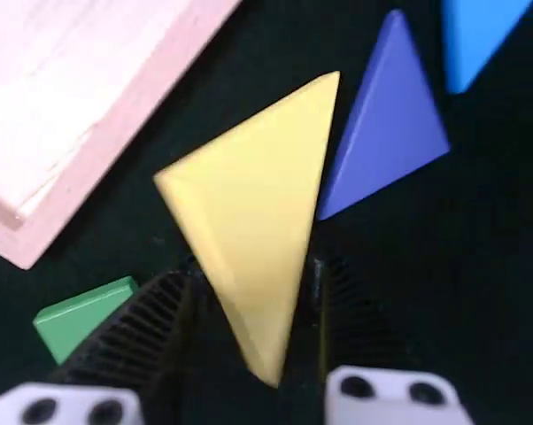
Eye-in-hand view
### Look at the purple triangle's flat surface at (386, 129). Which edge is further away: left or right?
right

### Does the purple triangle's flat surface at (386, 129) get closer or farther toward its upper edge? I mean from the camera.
closer

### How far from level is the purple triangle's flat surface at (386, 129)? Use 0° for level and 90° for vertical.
2 degrees

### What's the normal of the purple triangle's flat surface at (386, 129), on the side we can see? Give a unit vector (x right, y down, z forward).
[0.15, 0.35, -0.92]

